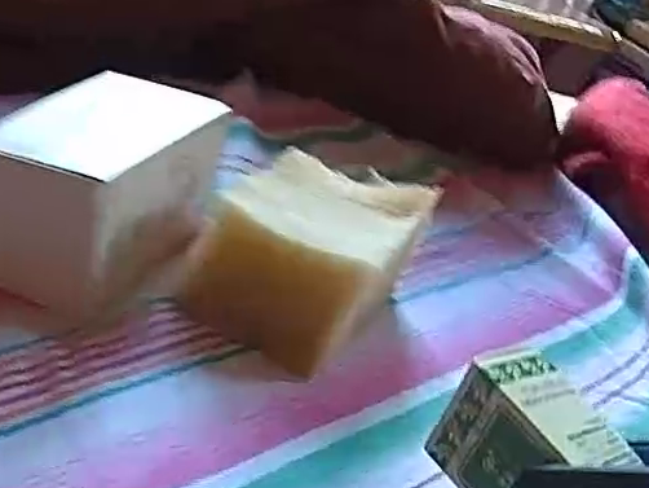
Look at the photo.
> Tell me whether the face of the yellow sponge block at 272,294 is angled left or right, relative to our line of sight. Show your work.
Normal (right, down, forward): x=-0.23, y=0.14, z=-0.96
Result: Left
